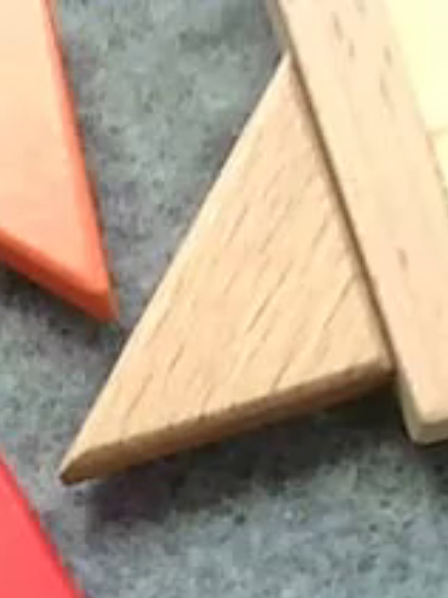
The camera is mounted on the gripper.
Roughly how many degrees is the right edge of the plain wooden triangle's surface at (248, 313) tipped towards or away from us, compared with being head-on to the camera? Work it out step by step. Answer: Normal (right, down, forward): x=0.00, y=-0.38, z=-0.92
Result: 1 deg away from us
